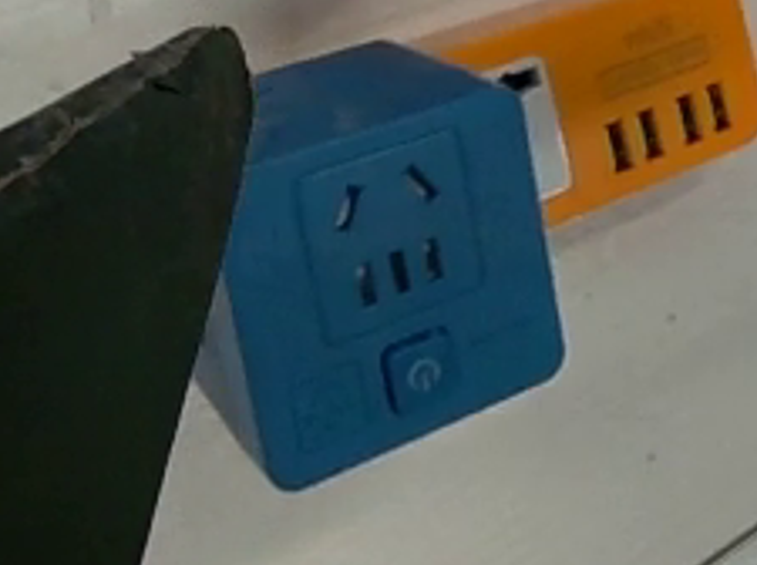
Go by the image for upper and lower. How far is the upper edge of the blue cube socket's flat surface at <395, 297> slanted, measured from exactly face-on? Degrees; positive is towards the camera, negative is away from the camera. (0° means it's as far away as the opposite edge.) 18
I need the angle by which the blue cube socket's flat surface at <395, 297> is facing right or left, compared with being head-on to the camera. 23 degrees right
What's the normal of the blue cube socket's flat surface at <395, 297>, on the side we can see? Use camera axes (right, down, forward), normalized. [0.36, 0.28, -0.89]
